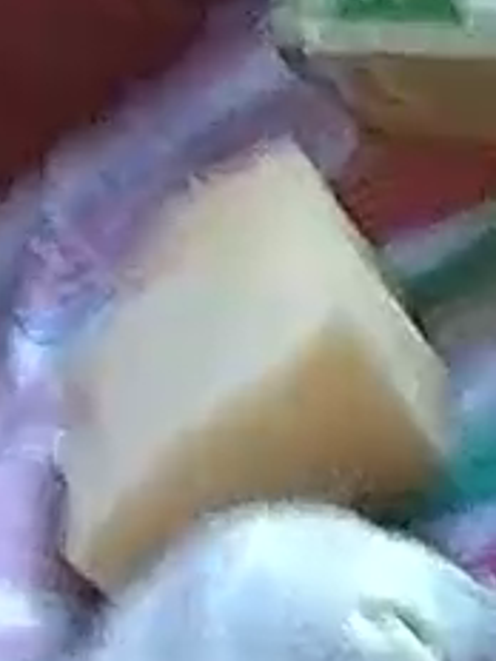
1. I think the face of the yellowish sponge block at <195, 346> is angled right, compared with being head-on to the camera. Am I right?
no
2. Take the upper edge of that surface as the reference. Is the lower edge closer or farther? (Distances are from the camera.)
closer
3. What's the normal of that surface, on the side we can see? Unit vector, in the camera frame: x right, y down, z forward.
x=-0.68, y=-0.58, z=-0.44
